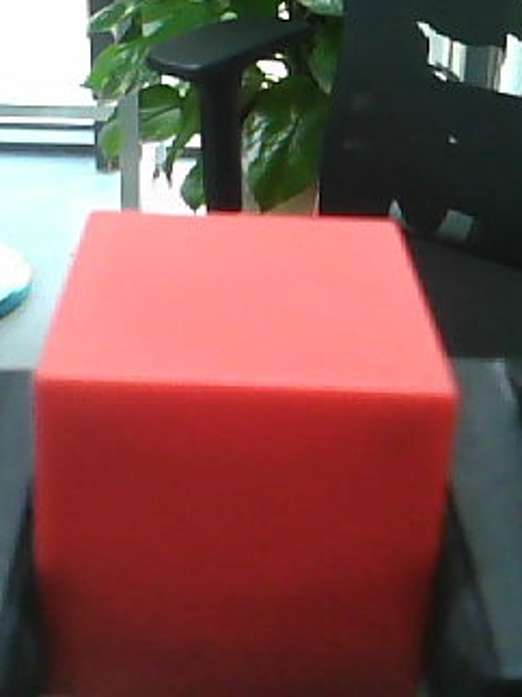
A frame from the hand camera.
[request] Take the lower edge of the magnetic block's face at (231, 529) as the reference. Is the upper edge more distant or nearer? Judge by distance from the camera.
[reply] nearer
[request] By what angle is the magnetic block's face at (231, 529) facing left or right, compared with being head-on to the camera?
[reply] 0 degrees
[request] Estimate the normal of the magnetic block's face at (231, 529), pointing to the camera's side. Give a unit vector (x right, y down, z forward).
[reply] x=0.03, y=0.52, z=-0.86
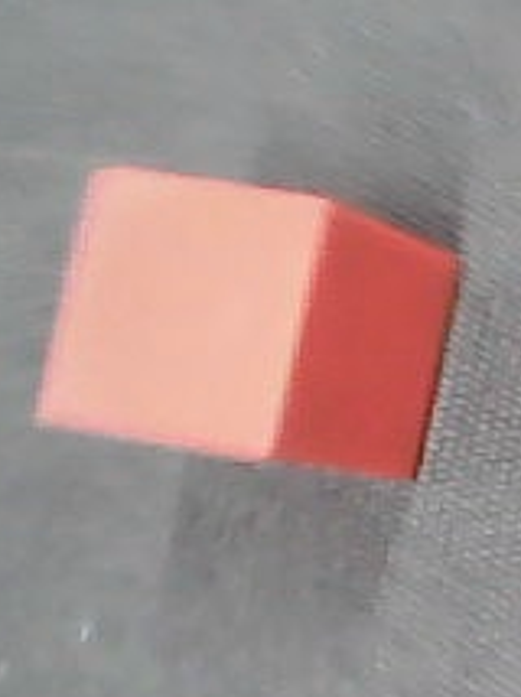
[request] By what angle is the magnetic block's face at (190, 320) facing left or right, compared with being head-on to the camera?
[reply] 36 degrees left
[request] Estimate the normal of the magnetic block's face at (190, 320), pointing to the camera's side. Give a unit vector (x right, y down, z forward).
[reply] x=-0.56, y=-0.16, z=-0.82
